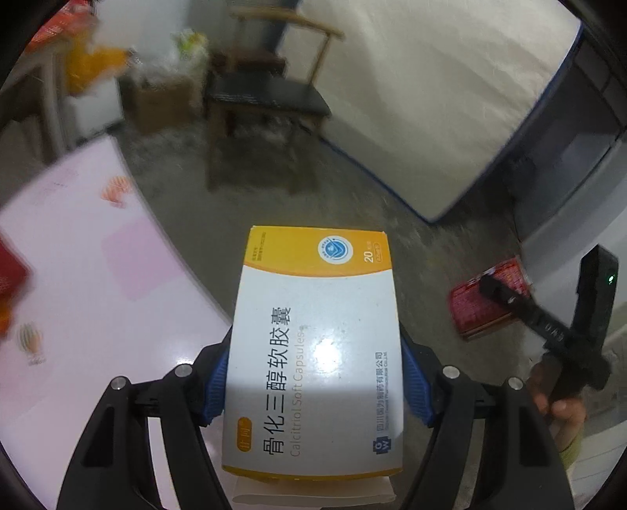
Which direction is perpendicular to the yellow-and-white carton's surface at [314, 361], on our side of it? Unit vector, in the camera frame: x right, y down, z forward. [0.02, -0.56, -0.83]
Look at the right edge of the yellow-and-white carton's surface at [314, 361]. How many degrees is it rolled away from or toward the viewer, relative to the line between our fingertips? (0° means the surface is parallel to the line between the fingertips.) 0 deg
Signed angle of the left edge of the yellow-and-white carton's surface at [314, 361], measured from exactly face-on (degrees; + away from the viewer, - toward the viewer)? -1
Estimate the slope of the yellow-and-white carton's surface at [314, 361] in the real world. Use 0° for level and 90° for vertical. 18 deg
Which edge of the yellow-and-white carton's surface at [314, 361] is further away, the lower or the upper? The upper edge
